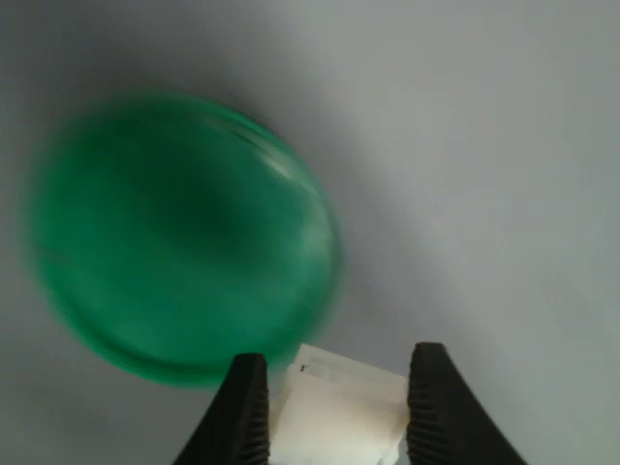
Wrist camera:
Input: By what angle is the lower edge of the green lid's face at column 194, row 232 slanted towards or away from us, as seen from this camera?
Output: away by 20 degrees
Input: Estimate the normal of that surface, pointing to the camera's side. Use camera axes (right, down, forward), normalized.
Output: [0.04, 0.34, -0.94]
